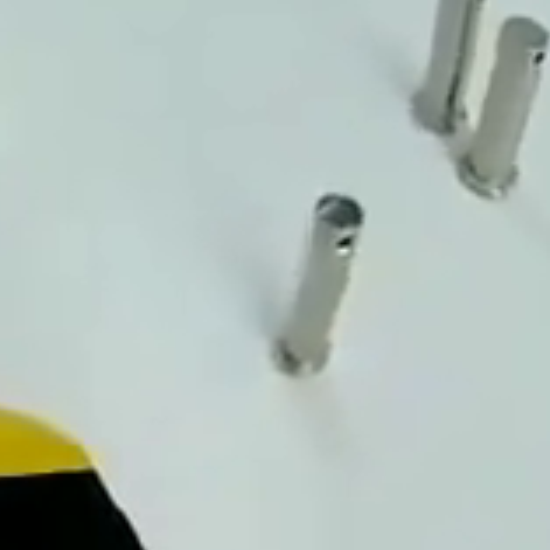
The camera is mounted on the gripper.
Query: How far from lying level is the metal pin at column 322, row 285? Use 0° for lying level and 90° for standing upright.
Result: 89 degrees
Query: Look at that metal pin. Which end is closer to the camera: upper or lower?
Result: the upper end
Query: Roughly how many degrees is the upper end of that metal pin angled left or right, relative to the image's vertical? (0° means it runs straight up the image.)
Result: 15 degrees right
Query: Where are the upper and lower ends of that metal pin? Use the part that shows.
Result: column 343, row 195 and column 296, row 373
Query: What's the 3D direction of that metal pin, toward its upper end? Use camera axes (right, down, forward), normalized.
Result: (0.11, -0.64, -0.76)
